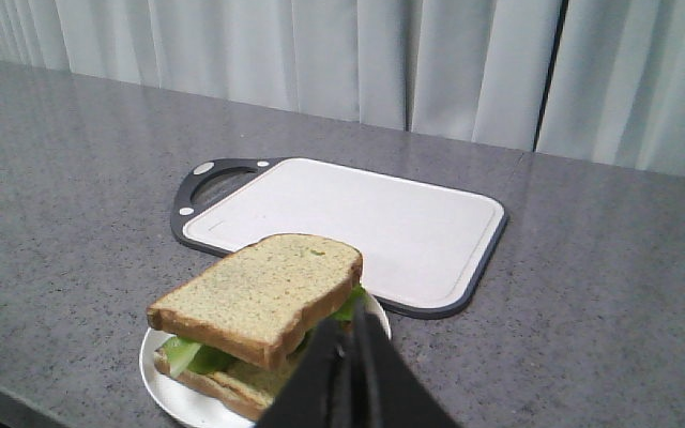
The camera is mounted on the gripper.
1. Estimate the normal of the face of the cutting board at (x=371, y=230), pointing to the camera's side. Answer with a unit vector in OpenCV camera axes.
(0.00, -0.88, -0.48)
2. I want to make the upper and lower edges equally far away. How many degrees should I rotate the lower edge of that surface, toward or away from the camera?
turn it 59 degrees away from the camera
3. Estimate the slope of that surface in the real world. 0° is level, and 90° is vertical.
0 degrees
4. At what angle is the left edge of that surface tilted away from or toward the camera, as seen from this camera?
4 degrees toward
